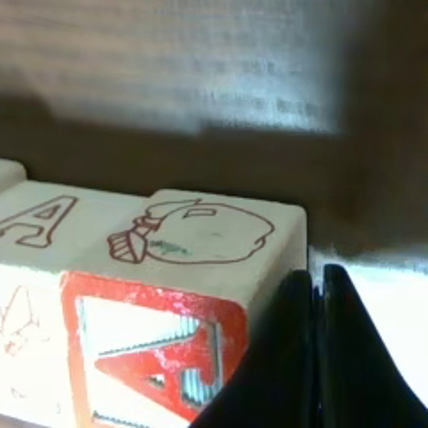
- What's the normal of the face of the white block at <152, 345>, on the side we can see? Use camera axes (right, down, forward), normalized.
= (-0.36, 0.40, -0.84)
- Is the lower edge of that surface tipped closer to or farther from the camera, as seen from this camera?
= Farther
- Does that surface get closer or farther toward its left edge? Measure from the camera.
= Farther
